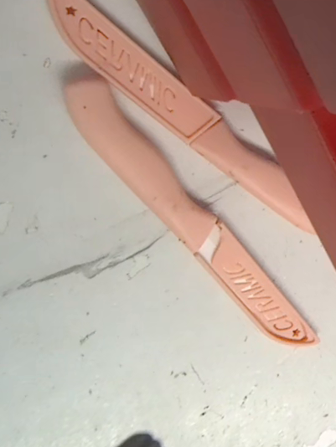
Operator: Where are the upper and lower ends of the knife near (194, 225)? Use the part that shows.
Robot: (65, 84) and (310, 350)
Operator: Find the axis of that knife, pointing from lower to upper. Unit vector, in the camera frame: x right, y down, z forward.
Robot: [-0.65, -0.72, -0.25]
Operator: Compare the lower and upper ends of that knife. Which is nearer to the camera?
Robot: The upper end
